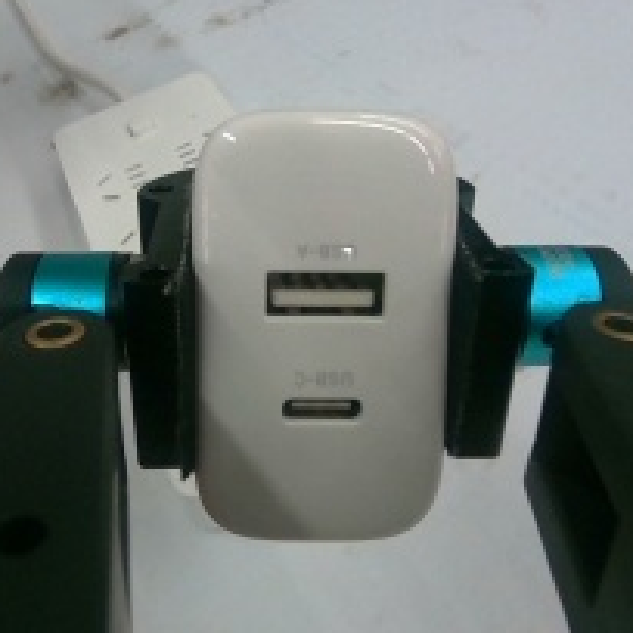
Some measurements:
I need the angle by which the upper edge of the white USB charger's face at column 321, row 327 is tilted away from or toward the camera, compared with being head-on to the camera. toward by 13 degrees
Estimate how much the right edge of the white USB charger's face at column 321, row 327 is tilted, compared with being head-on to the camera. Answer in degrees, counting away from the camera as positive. 4
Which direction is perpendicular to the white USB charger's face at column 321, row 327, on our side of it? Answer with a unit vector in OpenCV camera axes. x=0.06, y=0.21, z=-0.98
